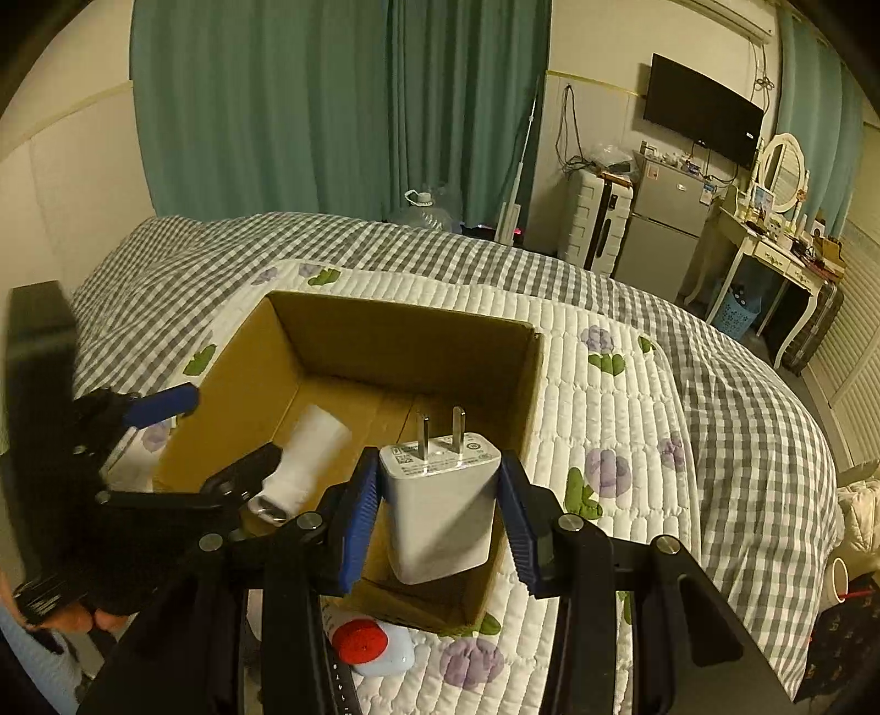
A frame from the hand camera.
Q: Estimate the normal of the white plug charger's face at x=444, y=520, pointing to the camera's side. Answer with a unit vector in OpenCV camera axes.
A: x=0.25, y=0.13, z=-0.96
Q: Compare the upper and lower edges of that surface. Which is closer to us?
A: The upper edge.
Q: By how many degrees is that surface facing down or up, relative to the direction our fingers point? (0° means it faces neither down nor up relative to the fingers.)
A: Up by 5°.
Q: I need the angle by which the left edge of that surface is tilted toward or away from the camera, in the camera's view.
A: Toward the camera by 19°.
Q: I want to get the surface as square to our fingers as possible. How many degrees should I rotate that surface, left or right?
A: Turn it left by 15°.
